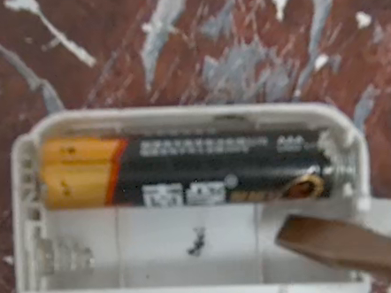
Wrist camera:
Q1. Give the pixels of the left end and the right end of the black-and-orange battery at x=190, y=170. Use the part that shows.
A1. x=40, y=177 and x=337, y=164

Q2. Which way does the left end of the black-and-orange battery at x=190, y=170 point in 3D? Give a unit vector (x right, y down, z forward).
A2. x=-1.00, y=0.04, z=-0.05

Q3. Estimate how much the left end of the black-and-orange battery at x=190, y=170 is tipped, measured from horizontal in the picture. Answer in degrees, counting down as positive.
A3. 3

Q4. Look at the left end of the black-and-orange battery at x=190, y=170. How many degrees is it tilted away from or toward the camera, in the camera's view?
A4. Toward by 3°

